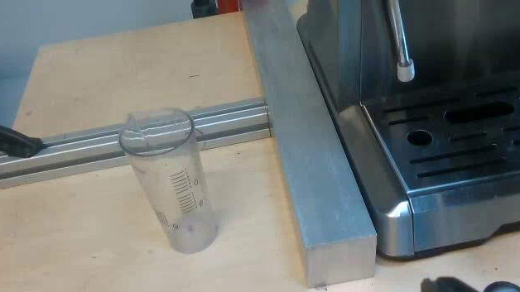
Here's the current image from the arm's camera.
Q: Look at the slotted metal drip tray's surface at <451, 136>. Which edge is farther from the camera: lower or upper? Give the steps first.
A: Normal (right, down, forward): (-0.11, -0.76, -0.64)
Result: the upper edge
